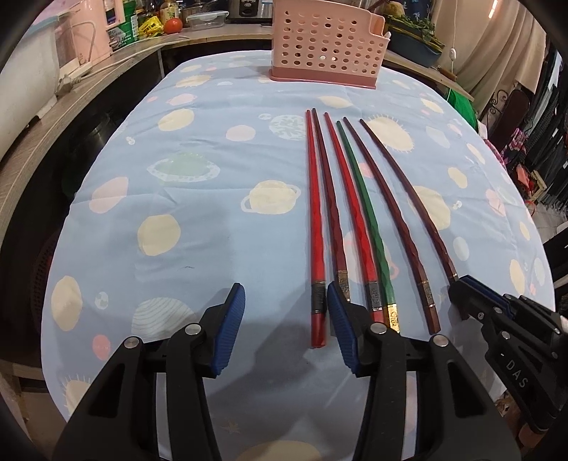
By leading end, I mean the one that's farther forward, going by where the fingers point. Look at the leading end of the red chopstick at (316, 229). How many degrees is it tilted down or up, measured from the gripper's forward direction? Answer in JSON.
{"direction": "up", "degrees": 45}
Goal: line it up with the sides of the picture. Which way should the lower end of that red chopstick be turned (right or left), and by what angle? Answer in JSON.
{"turn": "left", "degrees": 2}
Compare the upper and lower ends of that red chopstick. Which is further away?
The upper end
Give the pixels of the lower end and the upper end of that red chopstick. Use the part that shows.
(317, 348) and (307, 110)
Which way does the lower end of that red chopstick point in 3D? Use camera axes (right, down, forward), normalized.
[-0.04, 0.87, -0.50]
